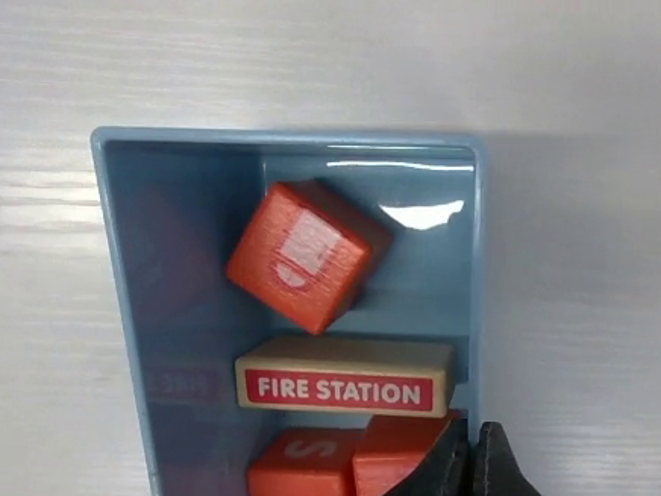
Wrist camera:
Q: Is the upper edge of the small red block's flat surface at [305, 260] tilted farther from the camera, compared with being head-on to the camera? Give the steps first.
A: Normal (right, down, forward): (-0.25, 0.14, -0.96)
Result: no
